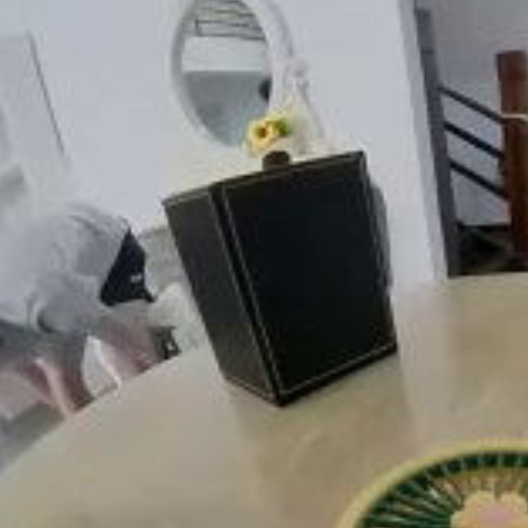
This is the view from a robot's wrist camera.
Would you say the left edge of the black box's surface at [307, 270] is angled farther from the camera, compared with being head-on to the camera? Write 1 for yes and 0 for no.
0
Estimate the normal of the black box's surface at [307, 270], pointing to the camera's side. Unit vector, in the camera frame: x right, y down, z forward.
(0.41, 0.05, -0.91)
